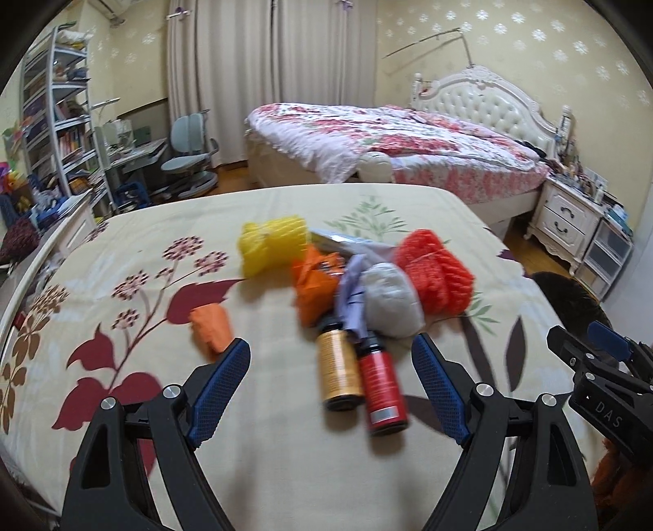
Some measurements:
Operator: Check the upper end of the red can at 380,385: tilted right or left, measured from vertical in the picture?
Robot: Left.
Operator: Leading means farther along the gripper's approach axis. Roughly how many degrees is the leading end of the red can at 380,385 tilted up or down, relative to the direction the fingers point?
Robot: 24 deg up.
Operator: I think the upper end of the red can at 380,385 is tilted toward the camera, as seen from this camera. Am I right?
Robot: No.
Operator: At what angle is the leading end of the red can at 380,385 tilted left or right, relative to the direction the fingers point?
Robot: 7 deg left.
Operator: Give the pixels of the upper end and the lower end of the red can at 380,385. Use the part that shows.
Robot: 367,336 and 393,433
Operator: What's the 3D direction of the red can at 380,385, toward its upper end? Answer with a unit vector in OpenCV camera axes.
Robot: [-0.12, -0.60, 0.79]
